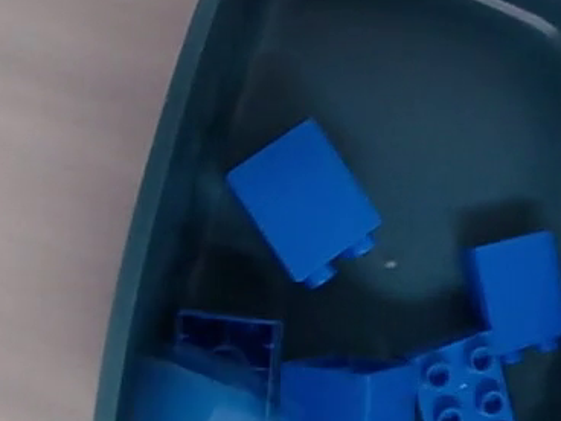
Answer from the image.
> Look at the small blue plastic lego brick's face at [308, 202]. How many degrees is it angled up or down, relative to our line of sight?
6 degrees up
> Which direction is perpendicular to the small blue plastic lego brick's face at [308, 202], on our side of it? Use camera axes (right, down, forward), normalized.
x=0.08, y=-0.08, z=-0.99
